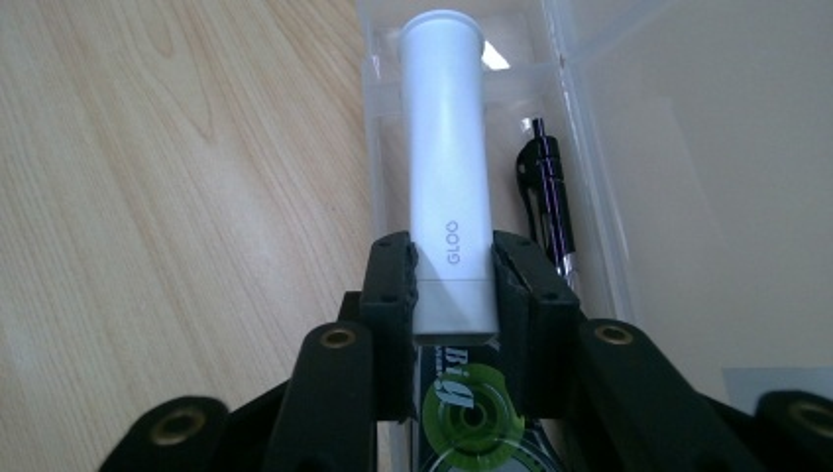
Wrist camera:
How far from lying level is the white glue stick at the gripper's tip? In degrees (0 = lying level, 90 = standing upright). 0 degrees
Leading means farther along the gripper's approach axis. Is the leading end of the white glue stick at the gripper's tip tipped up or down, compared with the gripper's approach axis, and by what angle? up by 58 degrees
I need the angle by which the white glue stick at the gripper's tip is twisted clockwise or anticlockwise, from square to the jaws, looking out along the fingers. anticlockwise by 3 degrees
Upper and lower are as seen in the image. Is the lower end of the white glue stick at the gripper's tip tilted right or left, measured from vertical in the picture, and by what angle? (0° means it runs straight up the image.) right by 4 degrees
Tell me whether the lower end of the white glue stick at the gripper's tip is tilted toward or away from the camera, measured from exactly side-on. toward
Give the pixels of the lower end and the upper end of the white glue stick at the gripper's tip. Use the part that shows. (461, 345) and (438, 10)
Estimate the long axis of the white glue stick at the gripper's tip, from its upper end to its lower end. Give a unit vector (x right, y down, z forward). [0.04, 0.97, -0.24]
